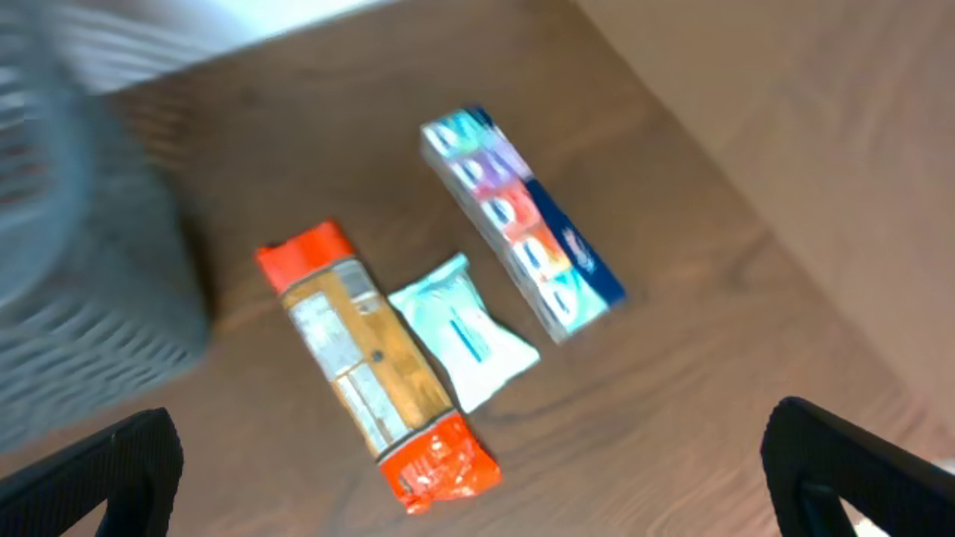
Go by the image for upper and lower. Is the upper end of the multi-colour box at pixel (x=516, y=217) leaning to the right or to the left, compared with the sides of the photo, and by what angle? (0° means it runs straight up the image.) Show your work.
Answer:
Ends: upper (x=440, y=113); lower (x=592, y=320)
Result: Left by 36°
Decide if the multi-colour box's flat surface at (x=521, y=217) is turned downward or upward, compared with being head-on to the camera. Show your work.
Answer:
Normal (right, down, forward): (0.08, -0.36, -0.93)
Result: Up
